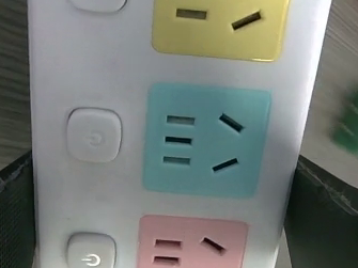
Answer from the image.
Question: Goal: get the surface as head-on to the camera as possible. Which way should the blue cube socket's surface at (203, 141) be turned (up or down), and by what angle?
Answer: Turn it up by 24°

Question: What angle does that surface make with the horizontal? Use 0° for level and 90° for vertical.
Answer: 32°

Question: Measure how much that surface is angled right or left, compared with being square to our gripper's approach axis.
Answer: Right by 2°

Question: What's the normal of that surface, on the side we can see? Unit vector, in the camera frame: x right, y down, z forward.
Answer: (0.05, 0.39, -0.92)

